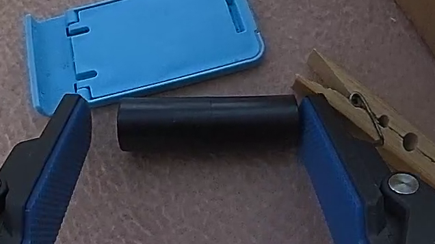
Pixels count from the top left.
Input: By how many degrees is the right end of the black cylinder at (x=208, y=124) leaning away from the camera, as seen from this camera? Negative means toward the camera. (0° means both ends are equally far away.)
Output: 1
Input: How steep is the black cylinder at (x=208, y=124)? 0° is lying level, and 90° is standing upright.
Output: 1 degree.
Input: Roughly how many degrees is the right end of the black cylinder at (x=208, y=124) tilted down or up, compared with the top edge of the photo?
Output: 2 degrees up.
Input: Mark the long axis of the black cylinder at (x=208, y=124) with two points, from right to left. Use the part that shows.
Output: (x=299, y=119) and (x=117, y=126)
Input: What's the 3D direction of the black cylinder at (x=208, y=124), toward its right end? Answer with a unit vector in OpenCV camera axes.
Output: x=1.00, y=-0.04, z=0.04
